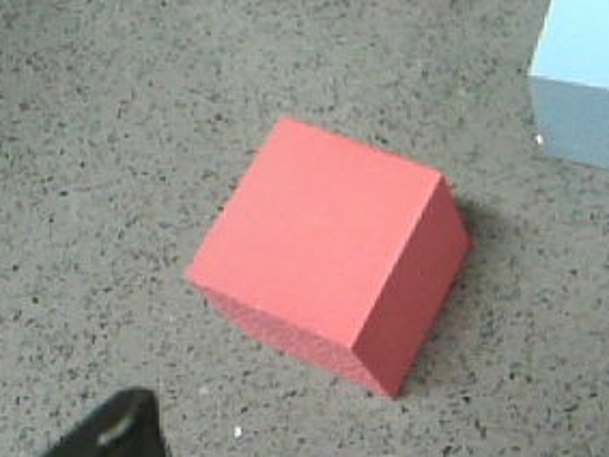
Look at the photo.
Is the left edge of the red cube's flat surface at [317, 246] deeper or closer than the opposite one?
Deeper
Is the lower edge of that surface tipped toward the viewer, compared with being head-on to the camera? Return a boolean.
True
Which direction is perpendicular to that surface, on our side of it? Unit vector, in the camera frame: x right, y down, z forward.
(-0.29, -0.39, -0.88)
